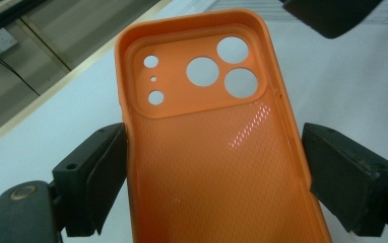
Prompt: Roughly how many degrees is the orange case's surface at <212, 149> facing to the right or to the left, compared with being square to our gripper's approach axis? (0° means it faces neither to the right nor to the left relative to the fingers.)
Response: left by 2°

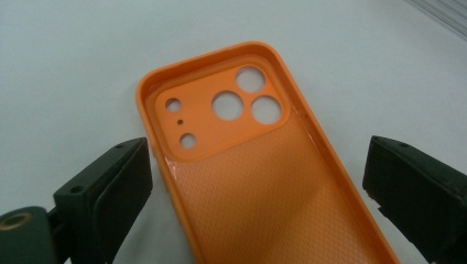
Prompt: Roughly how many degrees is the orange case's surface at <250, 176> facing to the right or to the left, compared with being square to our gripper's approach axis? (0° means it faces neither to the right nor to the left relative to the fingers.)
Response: right by 7°

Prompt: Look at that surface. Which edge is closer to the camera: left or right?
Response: left

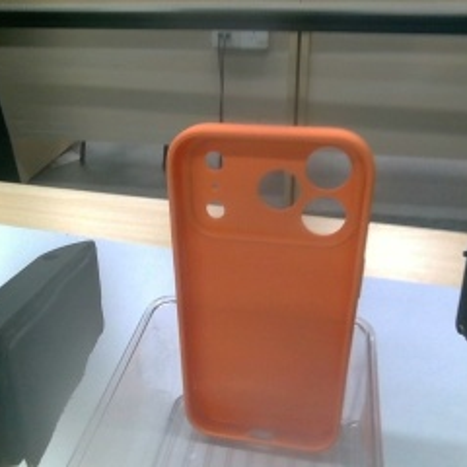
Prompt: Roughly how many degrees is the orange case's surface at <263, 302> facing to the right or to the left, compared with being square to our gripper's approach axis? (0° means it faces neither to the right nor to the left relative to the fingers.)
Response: left by 10°

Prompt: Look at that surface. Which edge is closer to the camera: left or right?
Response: right

